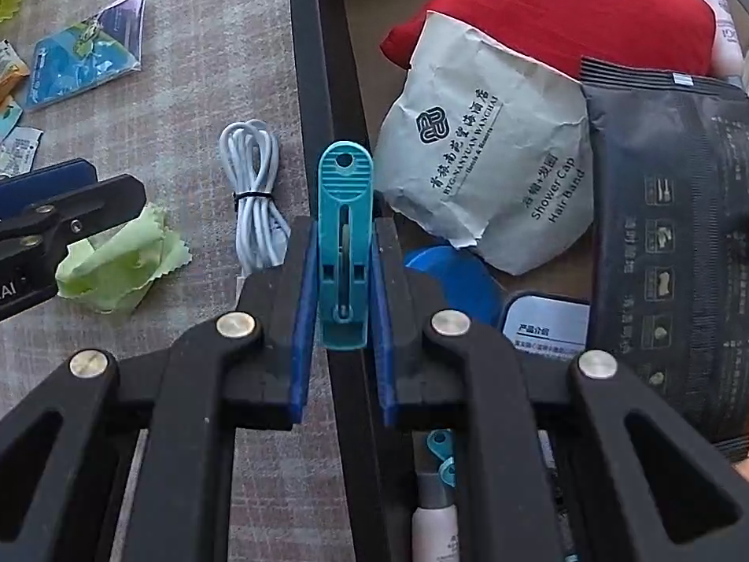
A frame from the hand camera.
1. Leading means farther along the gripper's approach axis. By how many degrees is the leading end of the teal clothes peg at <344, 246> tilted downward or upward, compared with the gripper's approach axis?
75 deg up
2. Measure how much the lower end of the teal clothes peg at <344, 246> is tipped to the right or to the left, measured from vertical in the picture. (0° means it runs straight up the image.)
0 deg
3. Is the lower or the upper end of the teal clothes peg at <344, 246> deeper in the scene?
lower
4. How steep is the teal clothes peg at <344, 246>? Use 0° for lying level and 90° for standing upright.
20 deg
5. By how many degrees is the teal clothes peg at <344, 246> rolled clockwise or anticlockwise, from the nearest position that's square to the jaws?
0 deg
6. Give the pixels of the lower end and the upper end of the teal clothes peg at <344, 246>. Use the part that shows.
<343, 351> and <345, 141>
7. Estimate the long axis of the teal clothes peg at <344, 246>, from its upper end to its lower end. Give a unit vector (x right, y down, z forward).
(-0.02, 0.94, 0.35)
